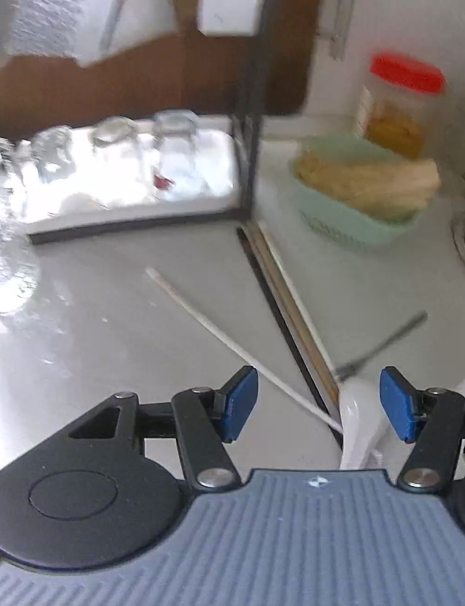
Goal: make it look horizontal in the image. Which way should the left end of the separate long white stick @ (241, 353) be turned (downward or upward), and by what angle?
turn it downward by 40°

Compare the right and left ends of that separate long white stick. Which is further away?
the left end

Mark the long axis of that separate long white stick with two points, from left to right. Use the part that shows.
(146, 268) and (342, 431)

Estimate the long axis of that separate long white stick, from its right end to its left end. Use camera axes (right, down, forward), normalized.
(-0.72, -0.57, 0.40)

